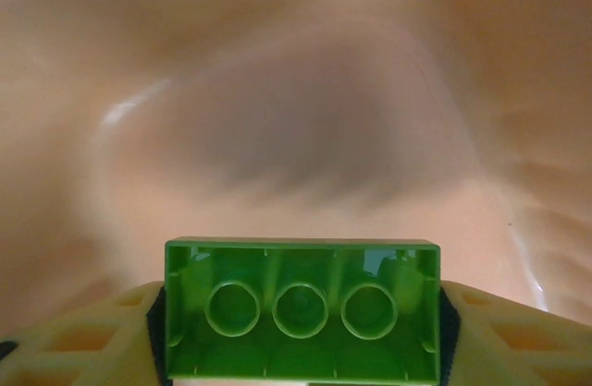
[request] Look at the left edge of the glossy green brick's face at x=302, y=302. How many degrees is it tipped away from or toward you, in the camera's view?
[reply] Away by 2°.
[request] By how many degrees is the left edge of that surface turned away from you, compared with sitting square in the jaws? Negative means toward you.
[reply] 2
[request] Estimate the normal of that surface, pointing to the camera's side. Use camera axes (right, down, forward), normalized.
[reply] (-0.06, 0.02, -1.00)
